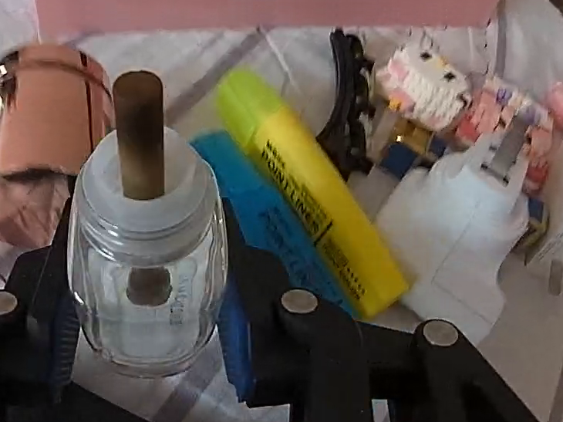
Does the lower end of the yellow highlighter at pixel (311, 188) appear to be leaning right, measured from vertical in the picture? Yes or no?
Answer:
Yes
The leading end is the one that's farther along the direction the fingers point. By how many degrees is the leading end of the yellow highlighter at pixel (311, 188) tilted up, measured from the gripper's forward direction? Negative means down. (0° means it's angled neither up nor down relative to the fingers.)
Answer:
27
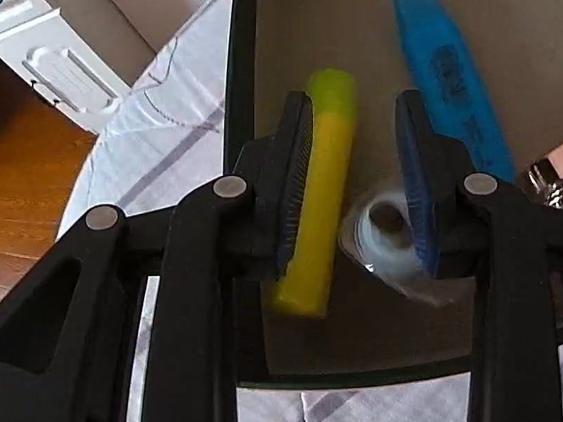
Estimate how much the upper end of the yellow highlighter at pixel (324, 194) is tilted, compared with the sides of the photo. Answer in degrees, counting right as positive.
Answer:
8
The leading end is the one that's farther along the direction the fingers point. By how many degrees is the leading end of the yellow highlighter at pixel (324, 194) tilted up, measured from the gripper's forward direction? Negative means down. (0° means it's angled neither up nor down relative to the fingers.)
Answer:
20
